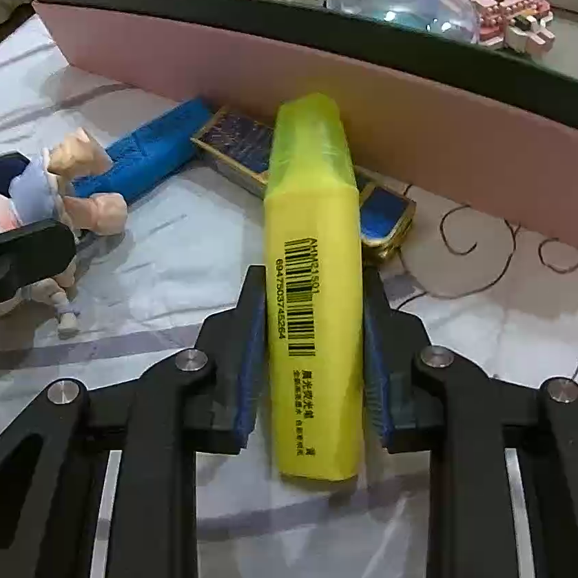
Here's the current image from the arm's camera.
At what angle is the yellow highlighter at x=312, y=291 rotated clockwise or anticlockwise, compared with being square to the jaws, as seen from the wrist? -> 0°
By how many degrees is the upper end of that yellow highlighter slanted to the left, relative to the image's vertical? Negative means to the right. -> 0
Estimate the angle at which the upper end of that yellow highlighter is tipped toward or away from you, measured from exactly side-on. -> away by 5°
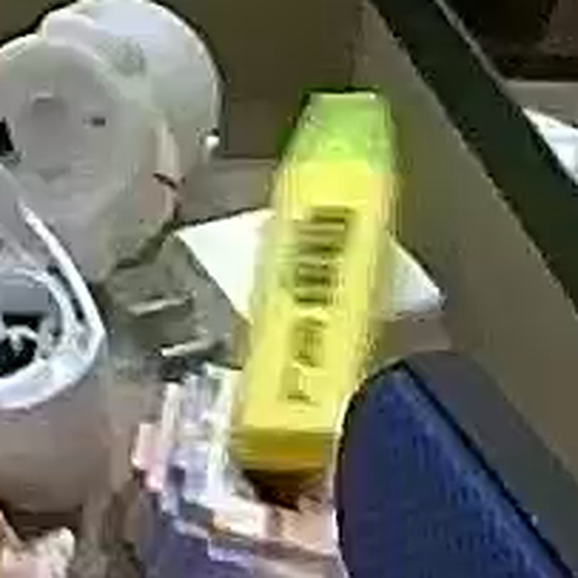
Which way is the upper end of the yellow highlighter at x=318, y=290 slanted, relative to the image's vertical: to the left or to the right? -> right
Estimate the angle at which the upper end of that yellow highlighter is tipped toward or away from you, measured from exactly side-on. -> away by 46°
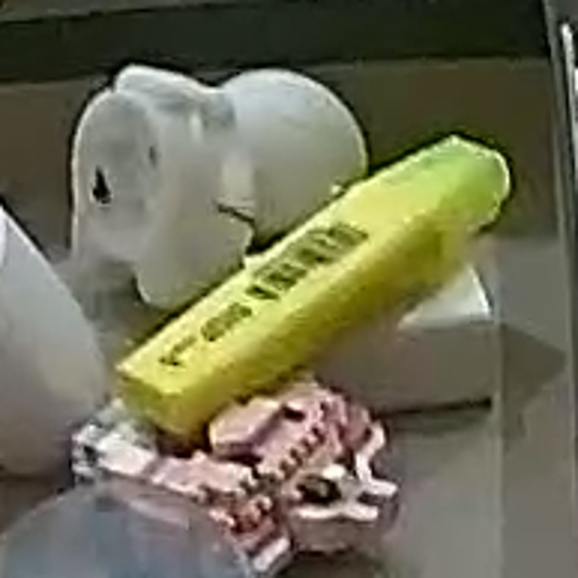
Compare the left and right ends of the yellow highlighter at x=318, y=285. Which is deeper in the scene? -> right
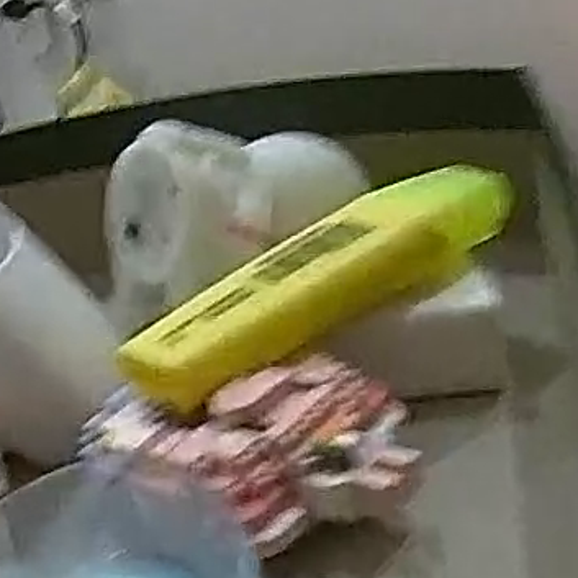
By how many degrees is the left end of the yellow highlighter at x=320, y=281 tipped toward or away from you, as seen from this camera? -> toward by 38°
